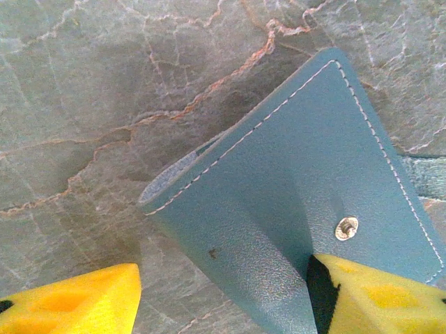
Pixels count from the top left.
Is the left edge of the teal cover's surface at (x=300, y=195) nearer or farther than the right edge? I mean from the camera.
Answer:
Nearer.
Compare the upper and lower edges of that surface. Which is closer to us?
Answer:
Upper.
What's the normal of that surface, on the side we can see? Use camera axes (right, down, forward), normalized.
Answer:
(0.26, 0.31, -0.91)
